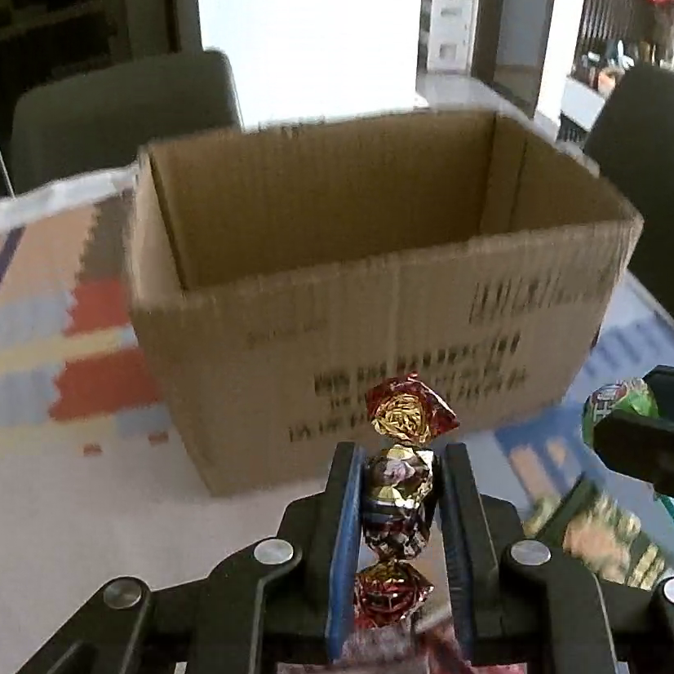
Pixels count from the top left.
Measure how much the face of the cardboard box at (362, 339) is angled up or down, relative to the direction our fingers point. down by 32 degrees
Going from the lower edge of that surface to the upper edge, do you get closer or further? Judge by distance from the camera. closer
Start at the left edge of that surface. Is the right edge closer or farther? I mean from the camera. farther
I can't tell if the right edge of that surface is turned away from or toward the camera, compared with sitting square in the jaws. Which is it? away
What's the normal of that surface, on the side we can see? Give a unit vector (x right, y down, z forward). (0.24, 0.71, -0.67)
